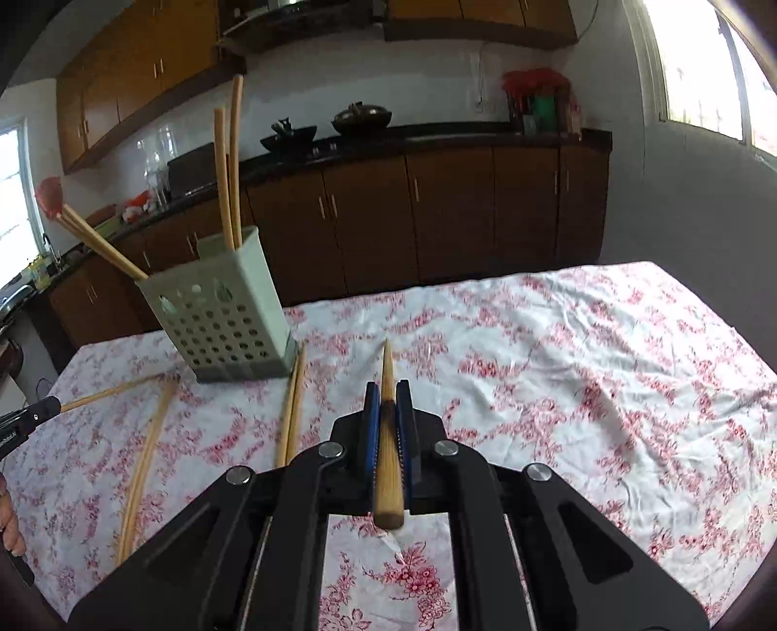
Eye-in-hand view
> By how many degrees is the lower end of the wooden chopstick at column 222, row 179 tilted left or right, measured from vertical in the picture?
Right by 4 deg.
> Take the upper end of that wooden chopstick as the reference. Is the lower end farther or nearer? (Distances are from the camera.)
Farther.
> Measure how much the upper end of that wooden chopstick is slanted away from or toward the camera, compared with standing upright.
Toward by 28 deg.
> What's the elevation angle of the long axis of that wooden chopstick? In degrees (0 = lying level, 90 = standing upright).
61 deg.
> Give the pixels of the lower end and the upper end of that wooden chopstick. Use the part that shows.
column 230, row 251 and column 220, row 107
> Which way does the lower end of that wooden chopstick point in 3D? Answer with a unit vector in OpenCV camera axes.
x=-0.25, y=0.57, z=0.78
